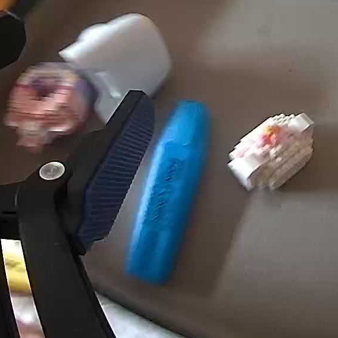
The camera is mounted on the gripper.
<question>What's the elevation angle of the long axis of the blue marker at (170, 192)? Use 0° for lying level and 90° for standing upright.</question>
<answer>2 deg</answer>
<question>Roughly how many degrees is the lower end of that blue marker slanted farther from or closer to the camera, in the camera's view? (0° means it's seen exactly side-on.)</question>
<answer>9 deg closer</answer>
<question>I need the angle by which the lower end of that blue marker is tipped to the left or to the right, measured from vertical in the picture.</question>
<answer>18 deg left</answer>
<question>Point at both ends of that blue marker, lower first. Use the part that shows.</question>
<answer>(143, 280) and (199, 102)</answer>
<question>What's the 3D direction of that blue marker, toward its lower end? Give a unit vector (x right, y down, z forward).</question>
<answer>[-0.32, 0.93, -0.20]</answer>
